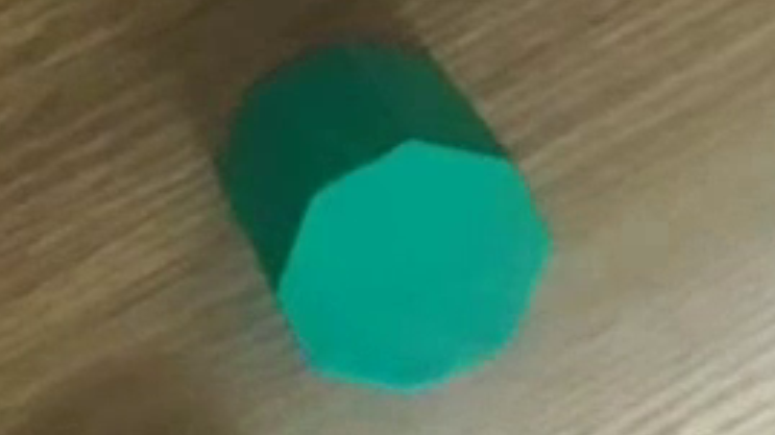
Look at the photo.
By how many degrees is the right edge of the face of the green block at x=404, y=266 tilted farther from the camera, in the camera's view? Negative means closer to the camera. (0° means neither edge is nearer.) 12
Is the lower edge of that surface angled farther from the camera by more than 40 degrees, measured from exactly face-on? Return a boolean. False
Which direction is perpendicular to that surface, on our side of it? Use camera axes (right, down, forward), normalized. [0.18, 0.34, -0.92]
